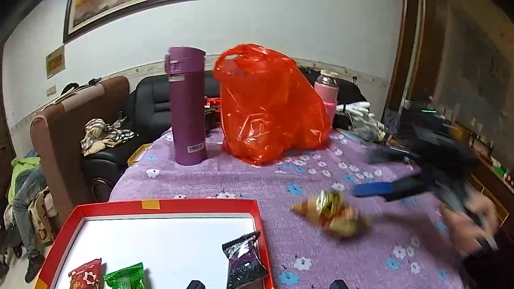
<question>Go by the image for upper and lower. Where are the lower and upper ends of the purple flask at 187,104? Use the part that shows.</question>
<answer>192,165 and 186,44</answer>
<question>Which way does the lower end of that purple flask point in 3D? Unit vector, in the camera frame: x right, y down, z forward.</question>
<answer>x=-0.06, y=0.92, z=0.39</answer>
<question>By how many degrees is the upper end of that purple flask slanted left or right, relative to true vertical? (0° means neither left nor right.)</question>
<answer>2 degrees left</answer>
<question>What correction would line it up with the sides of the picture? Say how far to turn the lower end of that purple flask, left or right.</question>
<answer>turn it 3 degrees left</answer>
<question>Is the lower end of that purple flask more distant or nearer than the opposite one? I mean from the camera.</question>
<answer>more distant</answer>
